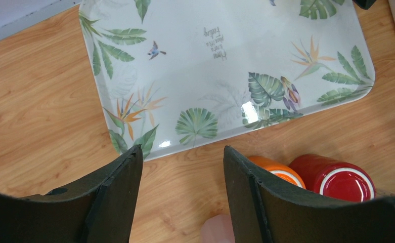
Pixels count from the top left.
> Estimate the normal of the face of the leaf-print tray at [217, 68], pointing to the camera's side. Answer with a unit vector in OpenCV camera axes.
x=0.03, y=-0.04, z=-1.00
